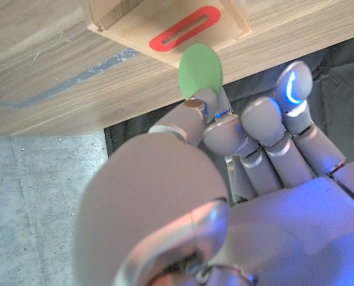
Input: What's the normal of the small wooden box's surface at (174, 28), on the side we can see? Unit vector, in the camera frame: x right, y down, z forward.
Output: (0.23, 0.97, -0.12)
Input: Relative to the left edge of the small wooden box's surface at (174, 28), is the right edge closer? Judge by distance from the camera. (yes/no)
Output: no
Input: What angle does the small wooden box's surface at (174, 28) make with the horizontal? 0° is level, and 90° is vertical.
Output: 1 degree
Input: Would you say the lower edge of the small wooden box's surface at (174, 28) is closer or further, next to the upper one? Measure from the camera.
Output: further
